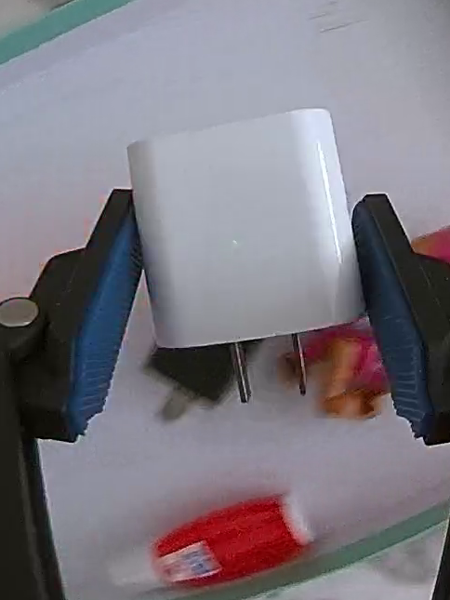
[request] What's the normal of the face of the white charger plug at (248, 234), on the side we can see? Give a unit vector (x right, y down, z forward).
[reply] (-0.08, 0.21, -0.98)
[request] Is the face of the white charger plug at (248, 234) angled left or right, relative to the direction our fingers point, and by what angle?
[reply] left by 3 degrees
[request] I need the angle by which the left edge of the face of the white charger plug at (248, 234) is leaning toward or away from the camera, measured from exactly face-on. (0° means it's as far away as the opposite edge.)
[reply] away by 2 degrees
